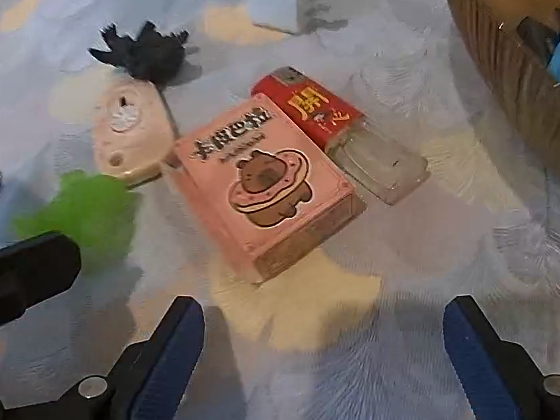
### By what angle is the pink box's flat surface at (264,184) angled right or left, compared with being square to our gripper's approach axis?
left by 3°

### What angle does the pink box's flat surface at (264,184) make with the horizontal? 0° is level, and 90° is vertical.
2°

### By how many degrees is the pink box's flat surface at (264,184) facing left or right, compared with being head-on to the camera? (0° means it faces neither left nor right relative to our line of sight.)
left by 10°

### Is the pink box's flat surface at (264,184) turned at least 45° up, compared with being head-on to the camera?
nope

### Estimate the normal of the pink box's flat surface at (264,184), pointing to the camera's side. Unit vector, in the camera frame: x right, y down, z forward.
[-0.12, -0.47, -0.87]

